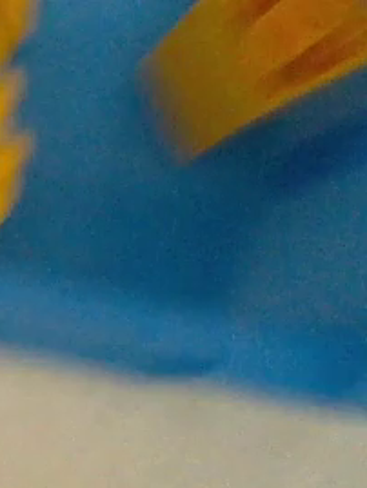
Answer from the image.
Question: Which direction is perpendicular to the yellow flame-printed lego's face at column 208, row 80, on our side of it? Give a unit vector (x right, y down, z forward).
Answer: [-0.78, 0.36, -0.51]

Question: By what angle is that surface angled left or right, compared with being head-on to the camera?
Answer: Left by 53°.

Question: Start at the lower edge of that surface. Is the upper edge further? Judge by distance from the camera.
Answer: No.

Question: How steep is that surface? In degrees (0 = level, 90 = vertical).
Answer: 85°.

